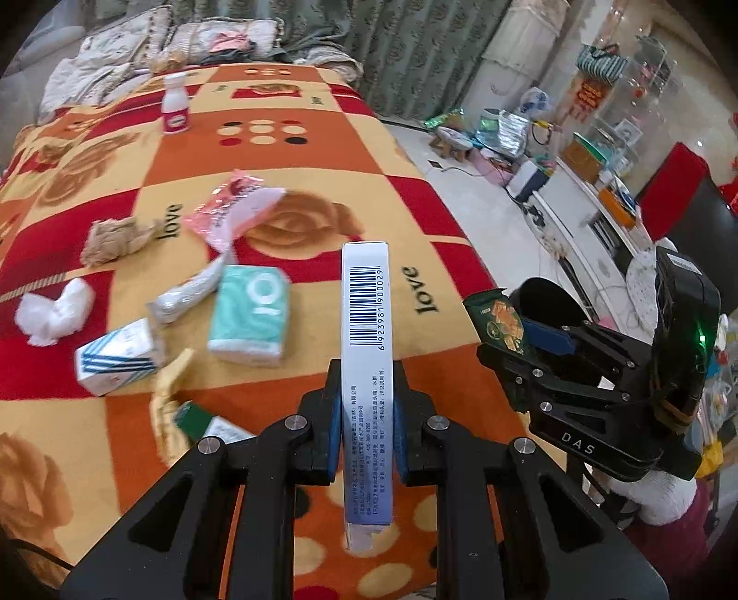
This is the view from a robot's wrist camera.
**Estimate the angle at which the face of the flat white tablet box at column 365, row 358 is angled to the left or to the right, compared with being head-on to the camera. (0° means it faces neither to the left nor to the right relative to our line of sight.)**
1 deg to the left.

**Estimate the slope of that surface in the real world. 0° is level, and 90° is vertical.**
23 deg.

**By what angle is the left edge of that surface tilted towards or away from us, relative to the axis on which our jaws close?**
2 deg away from us.

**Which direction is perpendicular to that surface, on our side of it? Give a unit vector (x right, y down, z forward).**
x=0.00, y=-0.30, z=-0.95

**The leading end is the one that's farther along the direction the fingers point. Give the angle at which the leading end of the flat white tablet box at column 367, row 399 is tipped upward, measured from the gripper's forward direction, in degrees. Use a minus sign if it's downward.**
58

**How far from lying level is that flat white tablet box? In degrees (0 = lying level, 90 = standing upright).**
16 deg.

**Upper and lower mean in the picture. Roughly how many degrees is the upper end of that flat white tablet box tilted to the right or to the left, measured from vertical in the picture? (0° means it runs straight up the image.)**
1 deg to the left.

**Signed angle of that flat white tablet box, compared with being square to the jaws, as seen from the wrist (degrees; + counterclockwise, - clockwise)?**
1

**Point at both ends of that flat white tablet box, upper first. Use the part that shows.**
column 365, row 242 and column 370, row 553

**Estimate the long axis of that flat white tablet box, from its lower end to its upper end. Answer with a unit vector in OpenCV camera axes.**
x=-0.02, y=-0.96, z=0.29

